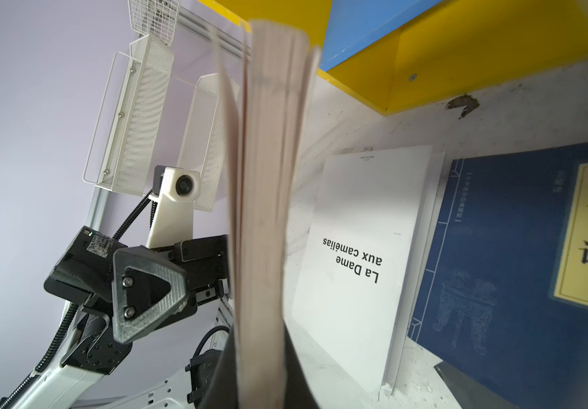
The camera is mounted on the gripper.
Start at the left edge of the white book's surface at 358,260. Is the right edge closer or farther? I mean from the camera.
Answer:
closer
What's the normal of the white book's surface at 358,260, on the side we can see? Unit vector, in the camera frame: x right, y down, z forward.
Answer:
[-0.81, -0.17, -0.57]
